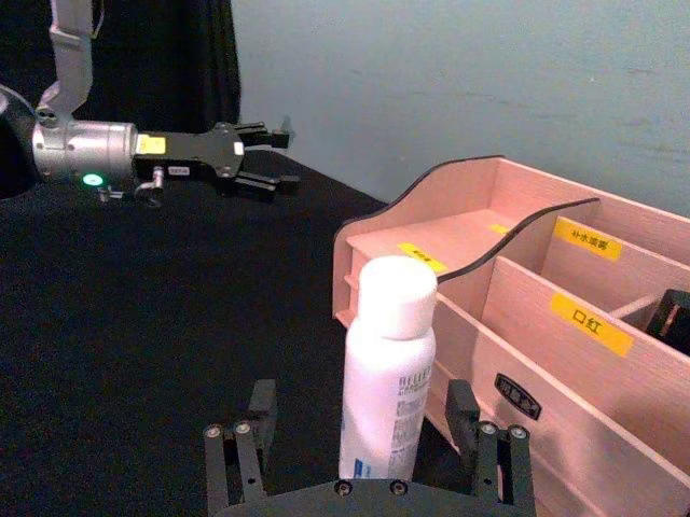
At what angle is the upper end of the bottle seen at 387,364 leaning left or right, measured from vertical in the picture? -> Right by 5 degrees
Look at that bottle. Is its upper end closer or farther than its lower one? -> Closer
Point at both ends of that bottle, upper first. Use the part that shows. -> 396,256 and 378,484
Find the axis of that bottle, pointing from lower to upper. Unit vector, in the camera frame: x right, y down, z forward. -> [0.02, -0.92, -0.40]
